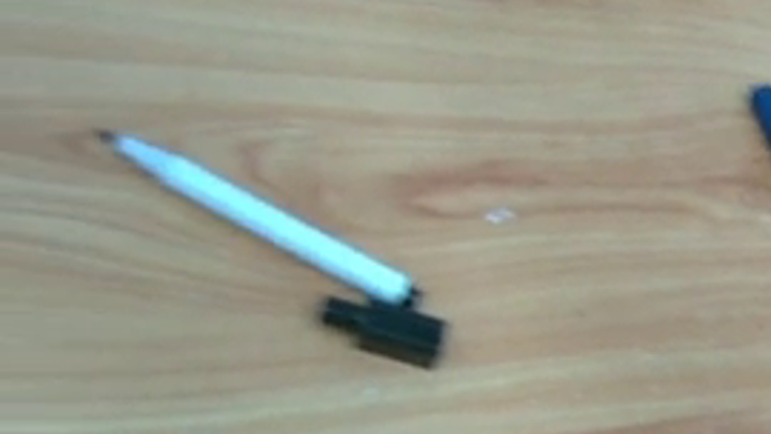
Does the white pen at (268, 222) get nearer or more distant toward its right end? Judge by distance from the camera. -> nearer
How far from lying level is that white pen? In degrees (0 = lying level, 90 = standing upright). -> 2°
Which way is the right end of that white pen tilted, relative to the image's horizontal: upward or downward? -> down
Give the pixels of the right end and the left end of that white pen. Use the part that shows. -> (412, 298) and (100, 133)
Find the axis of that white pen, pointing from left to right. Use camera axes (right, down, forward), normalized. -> [0.87, 0.48, -0.10]
